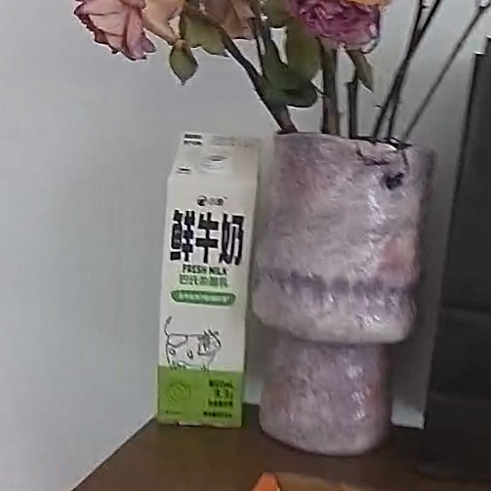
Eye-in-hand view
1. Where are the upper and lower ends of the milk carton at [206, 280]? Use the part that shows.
[217, 135] and [203, 425]
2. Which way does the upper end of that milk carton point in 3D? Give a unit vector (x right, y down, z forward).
[0.06, -0.99, -0.11]
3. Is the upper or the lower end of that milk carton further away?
Lower.
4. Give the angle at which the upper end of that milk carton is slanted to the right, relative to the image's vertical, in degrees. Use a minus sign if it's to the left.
3
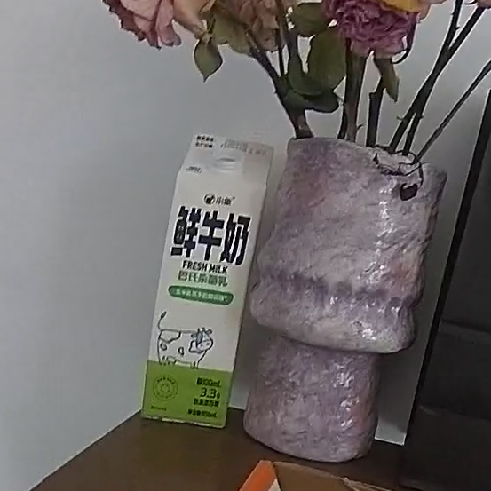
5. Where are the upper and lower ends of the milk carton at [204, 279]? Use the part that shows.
[231, 138] and [184, 422]
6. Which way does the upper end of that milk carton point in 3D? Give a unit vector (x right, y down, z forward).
[0.17, -0.98, -0.05]
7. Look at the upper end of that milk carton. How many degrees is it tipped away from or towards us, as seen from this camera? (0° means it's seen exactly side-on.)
7° towards.
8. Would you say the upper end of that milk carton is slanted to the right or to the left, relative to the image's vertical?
Right.
